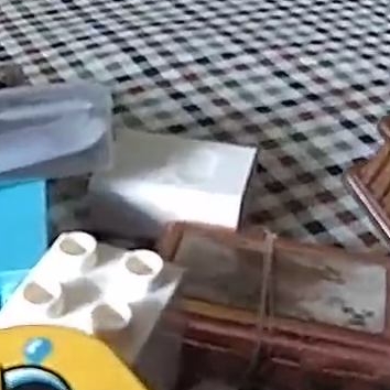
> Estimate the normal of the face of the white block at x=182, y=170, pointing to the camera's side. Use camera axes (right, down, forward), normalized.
x=0.01, y=-0.80, z=-0.60
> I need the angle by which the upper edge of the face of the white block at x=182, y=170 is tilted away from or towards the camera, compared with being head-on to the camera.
55° away
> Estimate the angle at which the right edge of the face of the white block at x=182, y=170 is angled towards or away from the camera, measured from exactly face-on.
0°
